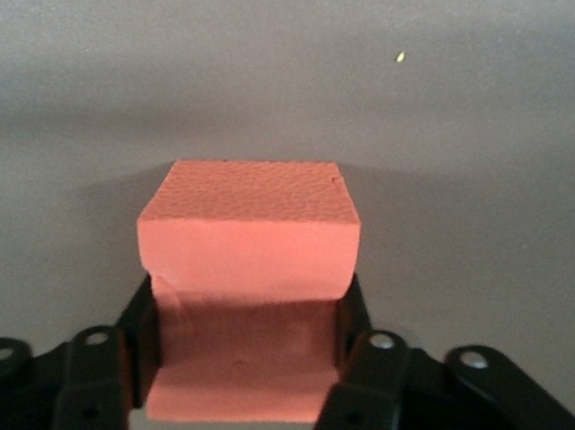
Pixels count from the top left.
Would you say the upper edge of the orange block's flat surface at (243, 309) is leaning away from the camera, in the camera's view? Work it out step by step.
Normal (right, down, forward): [0.03, 0.38, -0.92]
Result: Nope.
